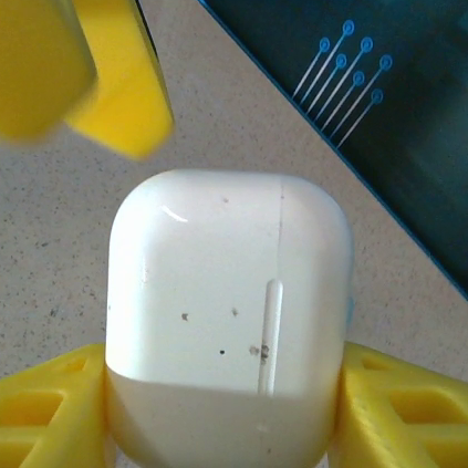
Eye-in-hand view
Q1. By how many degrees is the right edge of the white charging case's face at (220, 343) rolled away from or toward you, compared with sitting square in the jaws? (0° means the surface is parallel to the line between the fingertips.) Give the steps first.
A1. Normal (right, down, forward): x=-0.02, y=0.13, z=-0.99
Line between the fingertips: x=1.00, y=-0.01, z=0.03
Result: 3 deg toward

